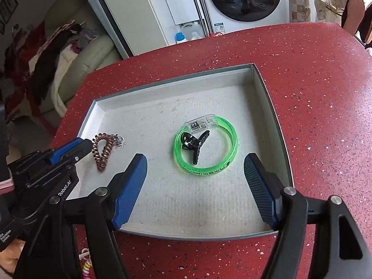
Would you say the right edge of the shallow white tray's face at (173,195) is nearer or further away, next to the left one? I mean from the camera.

Nearer

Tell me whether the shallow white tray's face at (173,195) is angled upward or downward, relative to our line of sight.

Up

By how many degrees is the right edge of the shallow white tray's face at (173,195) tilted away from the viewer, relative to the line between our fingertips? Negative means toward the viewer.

-16

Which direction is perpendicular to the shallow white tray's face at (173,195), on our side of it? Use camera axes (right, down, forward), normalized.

[-0.30, -0.49, -0.81]

